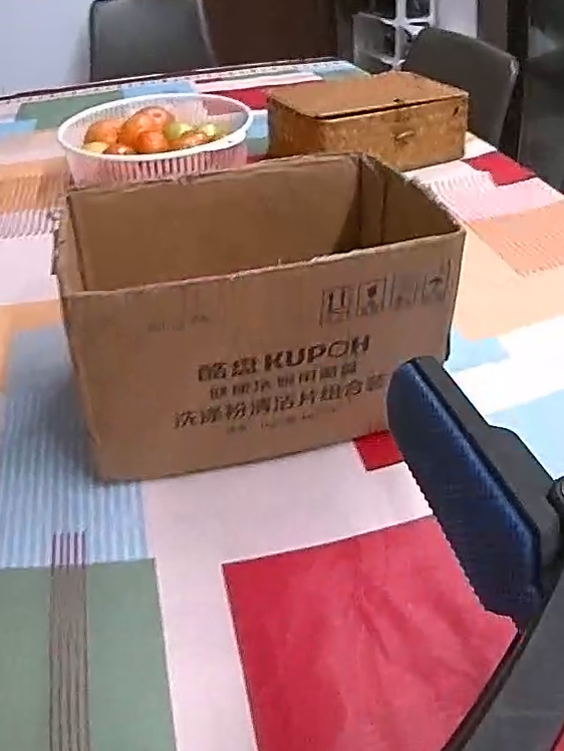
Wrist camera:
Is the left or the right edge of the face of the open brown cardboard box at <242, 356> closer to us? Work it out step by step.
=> Normal (right, down, forward): (0.27, 0.65, -0.71)
Result: the left edge
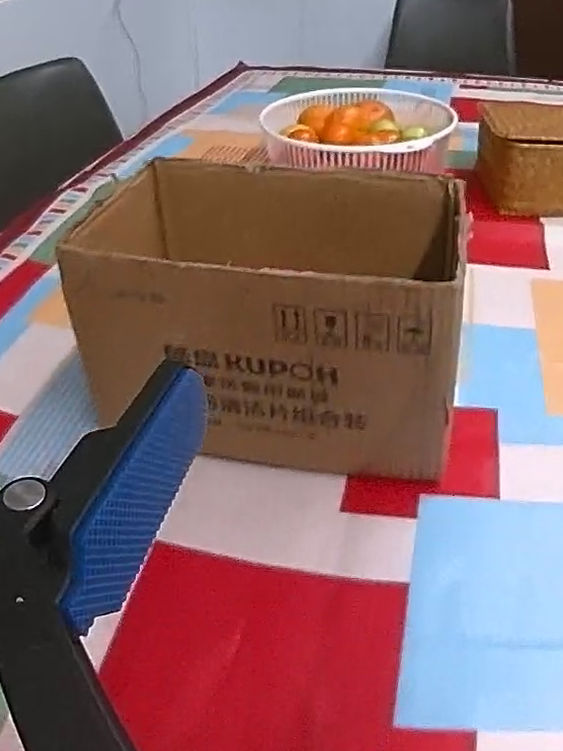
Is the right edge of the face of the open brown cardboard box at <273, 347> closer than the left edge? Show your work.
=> Normal (right, down, forward): (-0.25, 0.65, -0.71)
Result: yes
